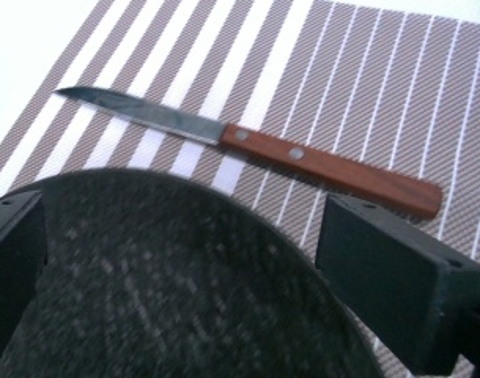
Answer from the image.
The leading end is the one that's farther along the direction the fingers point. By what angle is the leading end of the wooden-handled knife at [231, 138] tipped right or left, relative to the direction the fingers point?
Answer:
60 degrees left
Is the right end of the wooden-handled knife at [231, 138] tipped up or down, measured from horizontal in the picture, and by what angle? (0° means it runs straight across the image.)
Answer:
17 degrees down
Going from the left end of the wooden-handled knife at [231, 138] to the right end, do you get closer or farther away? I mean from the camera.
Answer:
closer
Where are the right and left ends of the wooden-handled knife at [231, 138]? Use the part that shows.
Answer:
[442, 204] and [58, 85]
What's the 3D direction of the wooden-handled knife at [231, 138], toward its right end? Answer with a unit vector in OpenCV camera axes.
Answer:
[0.92, 0.35, -0.16]
